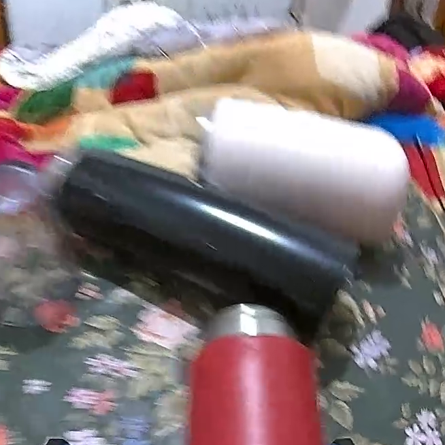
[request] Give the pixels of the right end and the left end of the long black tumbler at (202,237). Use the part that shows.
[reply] (341,298) and (61,184)
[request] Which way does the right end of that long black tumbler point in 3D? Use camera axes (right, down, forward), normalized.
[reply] x=0.87, y=0.34, z=-0.36
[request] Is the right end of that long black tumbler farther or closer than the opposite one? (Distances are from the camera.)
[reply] closer
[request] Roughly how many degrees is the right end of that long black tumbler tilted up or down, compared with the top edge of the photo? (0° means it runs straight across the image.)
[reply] 22 deg down
